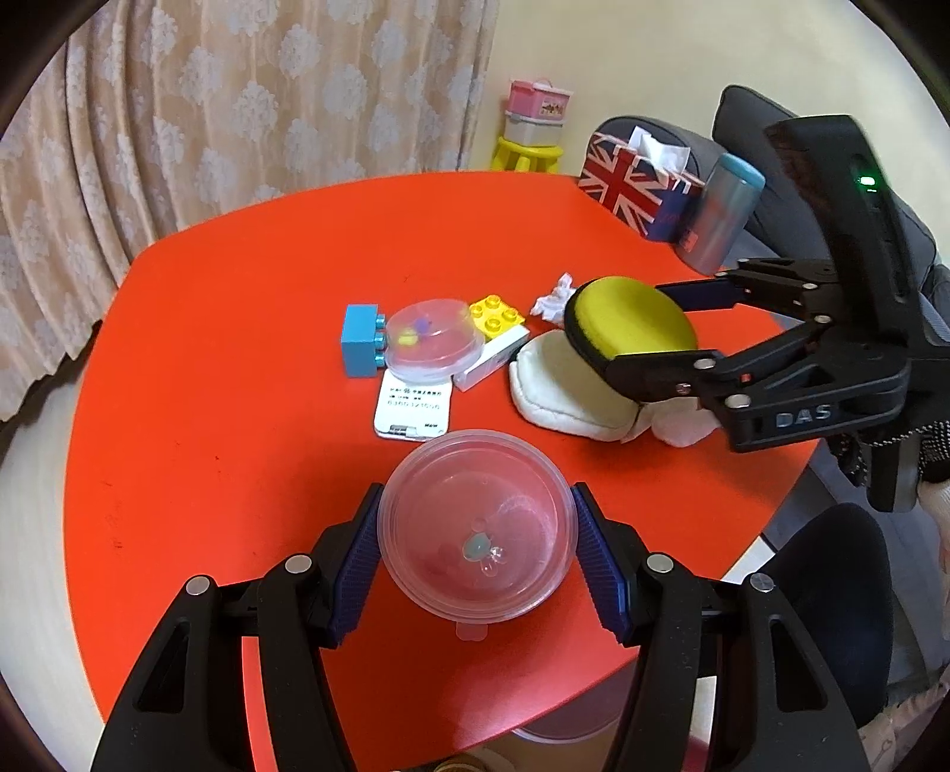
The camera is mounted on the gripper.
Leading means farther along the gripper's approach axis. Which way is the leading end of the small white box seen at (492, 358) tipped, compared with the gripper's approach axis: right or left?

right

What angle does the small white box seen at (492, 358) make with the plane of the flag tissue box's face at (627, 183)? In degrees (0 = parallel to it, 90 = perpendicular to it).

63 degrees

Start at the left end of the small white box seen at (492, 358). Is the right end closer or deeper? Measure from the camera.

deeper

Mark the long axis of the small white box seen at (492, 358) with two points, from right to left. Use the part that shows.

(526, 327) and (458, 389)

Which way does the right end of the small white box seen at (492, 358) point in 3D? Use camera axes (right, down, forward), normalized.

[0.68, -0.64, 0.36]

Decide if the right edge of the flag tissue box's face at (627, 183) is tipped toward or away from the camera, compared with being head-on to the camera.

toward the camera

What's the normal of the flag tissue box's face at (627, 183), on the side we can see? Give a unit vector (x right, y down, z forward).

[-0.92, 0.23, -0.32]

